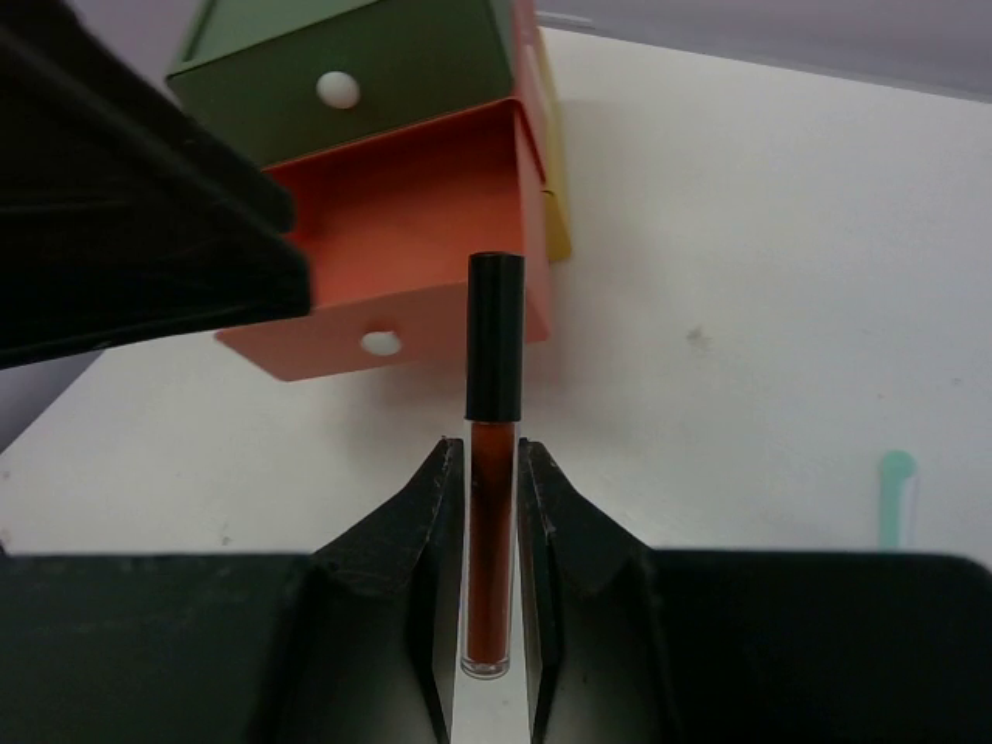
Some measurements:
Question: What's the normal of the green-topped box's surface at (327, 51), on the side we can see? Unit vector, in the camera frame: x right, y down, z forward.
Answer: [0.01, 0.84, -0.54]

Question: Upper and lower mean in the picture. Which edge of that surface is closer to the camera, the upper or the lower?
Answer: Upper

